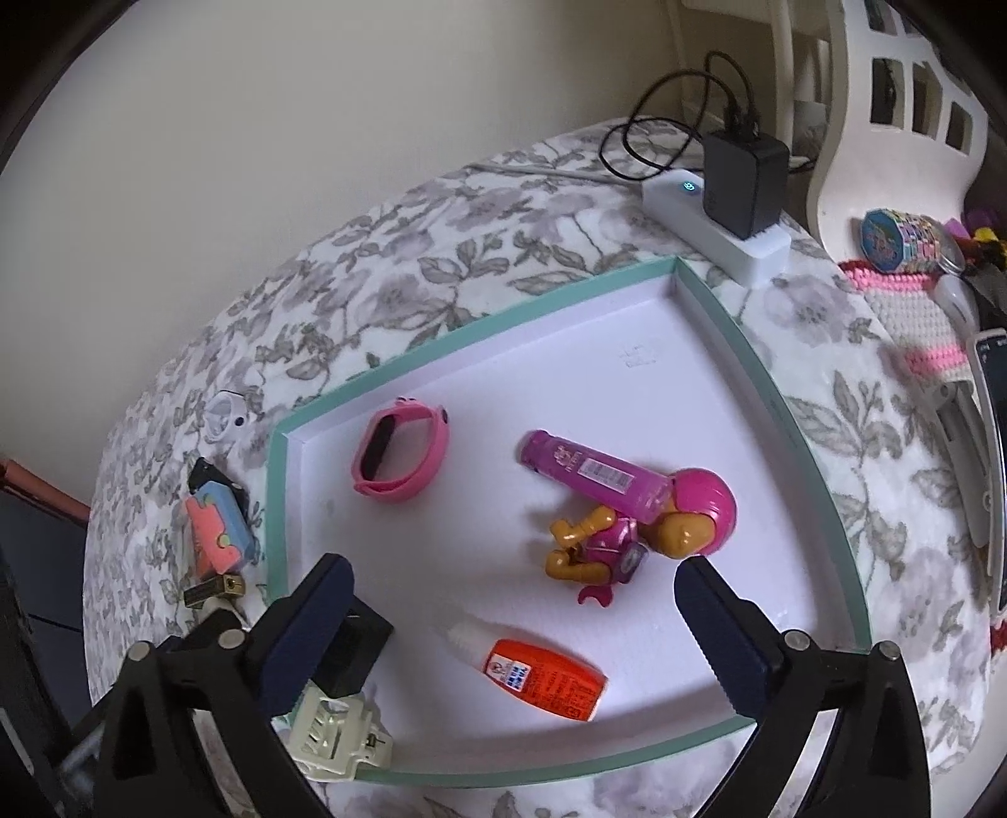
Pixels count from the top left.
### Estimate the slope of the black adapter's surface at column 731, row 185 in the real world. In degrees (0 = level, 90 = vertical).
90 deg

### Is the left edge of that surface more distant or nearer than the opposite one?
more distant

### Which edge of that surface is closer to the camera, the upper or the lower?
upper

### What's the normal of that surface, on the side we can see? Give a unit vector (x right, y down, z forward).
[-0.83, 0.56, 0.00]

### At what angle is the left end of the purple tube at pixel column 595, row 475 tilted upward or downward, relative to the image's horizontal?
up by 24 deg

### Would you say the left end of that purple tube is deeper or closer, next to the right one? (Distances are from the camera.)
deeper

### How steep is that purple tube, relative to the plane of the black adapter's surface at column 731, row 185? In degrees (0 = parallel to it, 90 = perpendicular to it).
20 deg

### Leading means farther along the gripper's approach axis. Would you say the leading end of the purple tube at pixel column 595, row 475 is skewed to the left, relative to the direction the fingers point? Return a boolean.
true

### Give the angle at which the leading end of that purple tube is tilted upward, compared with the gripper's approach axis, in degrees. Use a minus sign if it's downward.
3

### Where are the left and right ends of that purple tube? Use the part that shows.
column 523, row 443 and column 666, row 507

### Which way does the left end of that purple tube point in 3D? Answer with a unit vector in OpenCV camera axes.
[-0.53, -0.18, 0.83]

